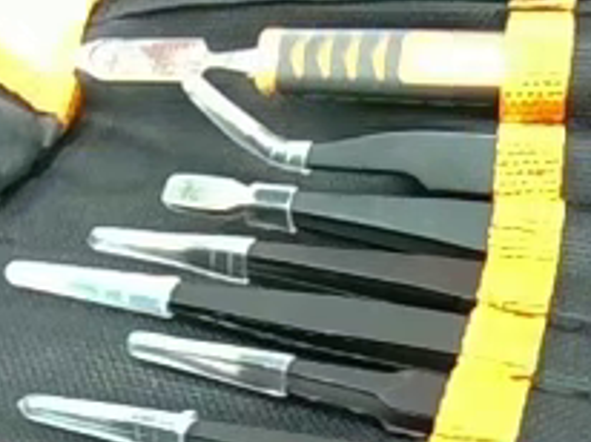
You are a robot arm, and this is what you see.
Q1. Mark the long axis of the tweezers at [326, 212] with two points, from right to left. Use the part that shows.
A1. [488, 236] and [164, 190]

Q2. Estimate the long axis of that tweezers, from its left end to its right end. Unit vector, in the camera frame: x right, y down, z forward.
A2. [0.95, 0.13, -0.29]

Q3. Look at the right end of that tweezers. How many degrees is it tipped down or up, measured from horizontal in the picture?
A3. Down by 8 deg

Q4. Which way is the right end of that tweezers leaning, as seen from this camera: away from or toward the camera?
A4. Toward

